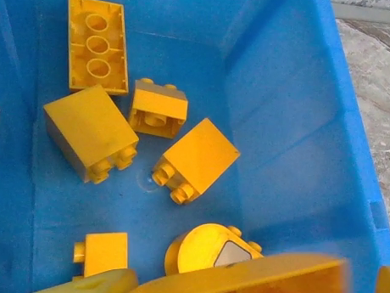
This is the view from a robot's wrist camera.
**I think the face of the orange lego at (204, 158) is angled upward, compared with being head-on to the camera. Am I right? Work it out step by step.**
Normal (right, down, forward): x=0.29, y=-0.30, z=-0.91
Result: yep

